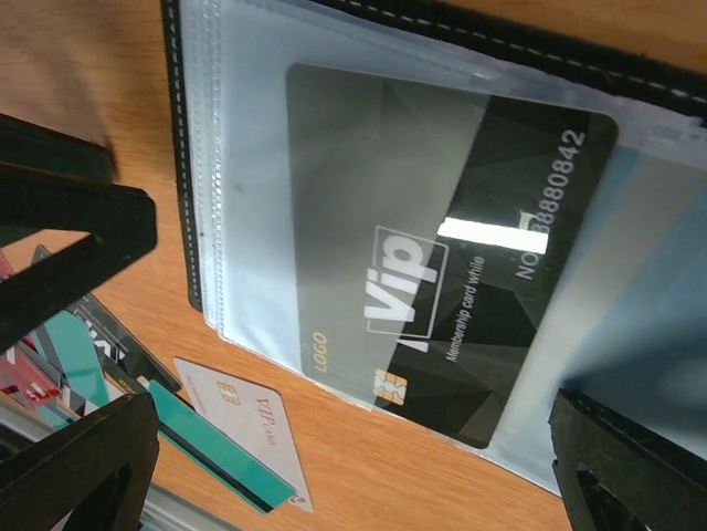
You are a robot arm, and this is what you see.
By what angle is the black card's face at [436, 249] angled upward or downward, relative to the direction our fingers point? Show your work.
Normal (right, down, forward): (-0.42, 0.52, -0.75)
Fingers: (0.00, -0.44, 0.90)
Result: Down by 9 degrees.
